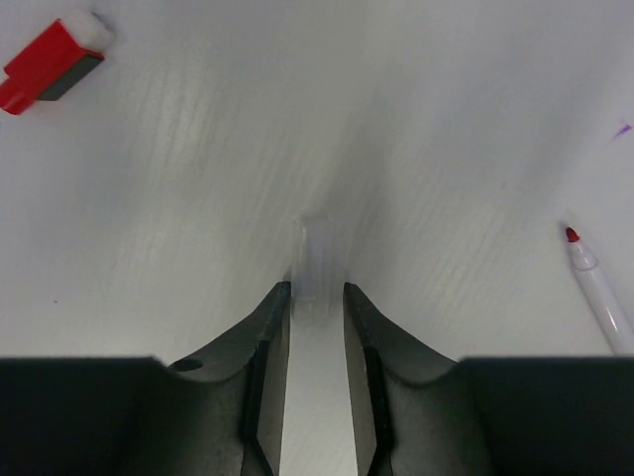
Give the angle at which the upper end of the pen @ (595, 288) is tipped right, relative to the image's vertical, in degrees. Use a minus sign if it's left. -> -25
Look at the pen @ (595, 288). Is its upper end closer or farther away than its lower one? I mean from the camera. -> Closer.
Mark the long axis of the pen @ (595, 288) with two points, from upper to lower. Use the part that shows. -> (568, 227) and (626, 354)
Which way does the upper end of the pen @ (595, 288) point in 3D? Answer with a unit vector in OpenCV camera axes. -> (-0.53, -0.82, -0.22)
